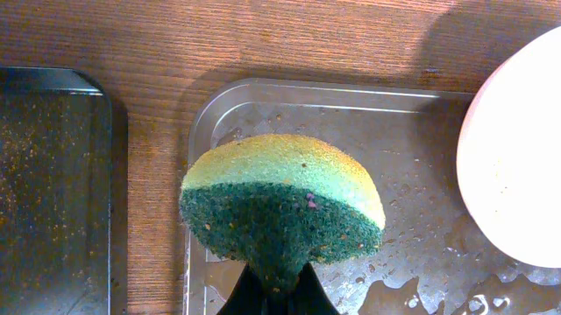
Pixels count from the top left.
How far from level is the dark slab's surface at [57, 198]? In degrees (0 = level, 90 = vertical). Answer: 0°.
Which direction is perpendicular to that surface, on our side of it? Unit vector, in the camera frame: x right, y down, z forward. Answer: (0.10, 0.01, -0.99)
